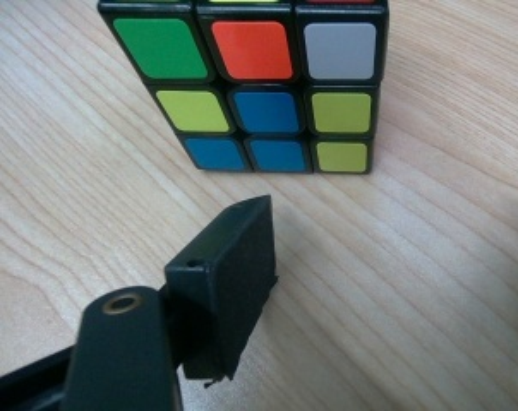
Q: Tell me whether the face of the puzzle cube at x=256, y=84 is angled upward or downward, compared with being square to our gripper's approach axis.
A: downward
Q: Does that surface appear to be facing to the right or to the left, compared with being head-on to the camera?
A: to the left
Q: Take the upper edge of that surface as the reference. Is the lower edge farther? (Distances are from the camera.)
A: yep
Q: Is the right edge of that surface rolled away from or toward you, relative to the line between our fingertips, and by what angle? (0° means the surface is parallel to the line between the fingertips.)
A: 0°
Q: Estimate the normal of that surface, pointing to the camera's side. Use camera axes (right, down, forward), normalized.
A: x=-0.13, y=0.86, z=-0.49
